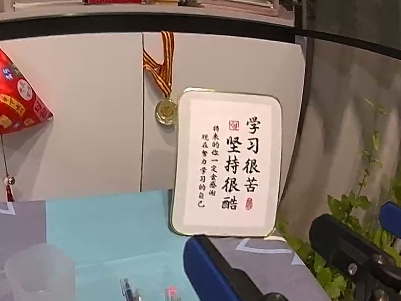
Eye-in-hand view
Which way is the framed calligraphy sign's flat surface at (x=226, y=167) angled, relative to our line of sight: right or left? right
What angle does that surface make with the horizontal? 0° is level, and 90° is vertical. 64 degrees
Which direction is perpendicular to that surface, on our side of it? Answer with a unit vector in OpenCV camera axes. x=0.16, y=-0.03, z=-0.99
